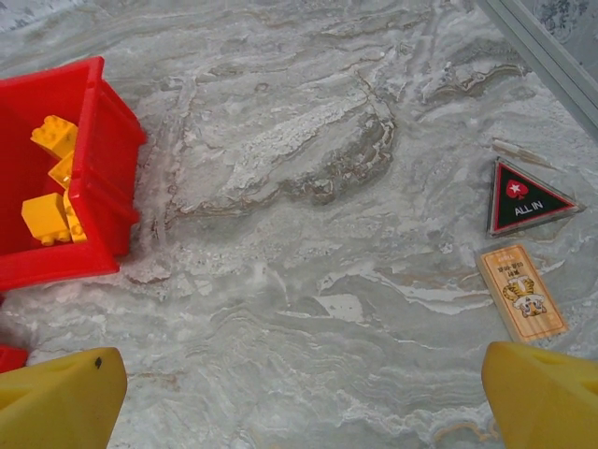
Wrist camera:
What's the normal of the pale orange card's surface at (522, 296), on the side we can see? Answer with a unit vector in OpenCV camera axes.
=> (-0.22, -0.39, -0.89)
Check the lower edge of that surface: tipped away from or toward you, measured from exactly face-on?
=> Toward.
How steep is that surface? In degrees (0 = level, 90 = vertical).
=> 2°.
